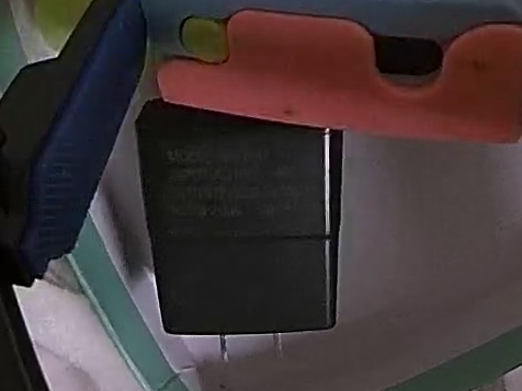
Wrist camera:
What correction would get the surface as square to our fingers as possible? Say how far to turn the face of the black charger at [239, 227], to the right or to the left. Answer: turn it 1 degree left
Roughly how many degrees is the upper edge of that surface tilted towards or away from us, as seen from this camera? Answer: 30 degrees towards
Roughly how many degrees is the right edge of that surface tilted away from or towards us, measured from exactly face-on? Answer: 7 degrees towards
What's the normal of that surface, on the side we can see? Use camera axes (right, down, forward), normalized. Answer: x=-0.07, y=0.45, z=-0.89
